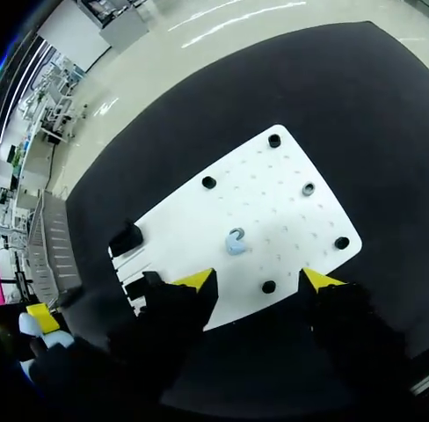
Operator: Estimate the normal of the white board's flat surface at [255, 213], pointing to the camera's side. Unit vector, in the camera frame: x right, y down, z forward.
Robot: [-0.38, -0.13, -0.92]
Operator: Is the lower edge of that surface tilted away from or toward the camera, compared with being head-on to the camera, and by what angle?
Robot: 7 deg toward
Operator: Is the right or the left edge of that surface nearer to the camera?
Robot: right
